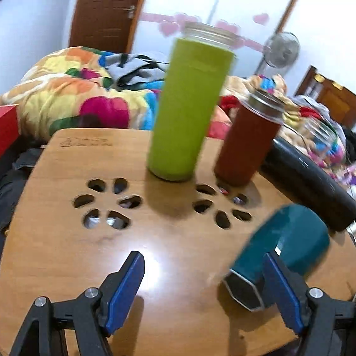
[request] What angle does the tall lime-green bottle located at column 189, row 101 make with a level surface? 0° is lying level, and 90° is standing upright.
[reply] 89°.
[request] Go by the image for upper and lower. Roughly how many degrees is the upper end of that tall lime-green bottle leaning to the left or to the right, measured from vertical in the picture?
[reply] To the right by 17°.
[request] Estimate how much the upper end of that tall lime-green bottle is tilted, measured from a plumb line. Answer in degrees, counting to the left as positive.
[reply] 1
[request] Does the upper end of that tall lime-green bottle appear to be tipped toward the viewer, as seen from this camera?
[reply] Yes.
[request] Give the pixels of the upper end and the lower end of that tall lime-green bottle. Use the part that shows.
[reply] column 214, row 27 and column 169, row 180
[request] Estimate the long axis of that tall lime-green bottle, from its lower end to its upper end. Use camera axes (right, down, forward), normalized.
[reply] x=0.20, y=-0.74, z=-0.65
